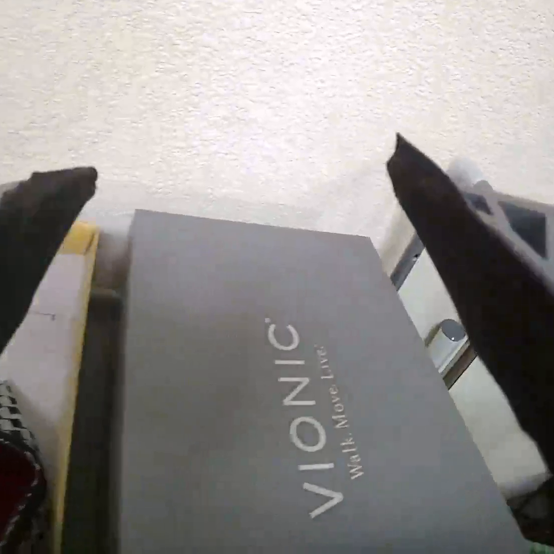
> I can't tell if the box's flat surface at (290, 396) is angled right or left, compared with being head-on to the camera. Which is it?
right
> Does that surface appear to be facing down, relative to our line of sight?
no
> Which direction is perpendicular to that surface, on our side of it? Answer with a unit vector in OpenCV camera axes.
(0.30, -0.69, -0.66)
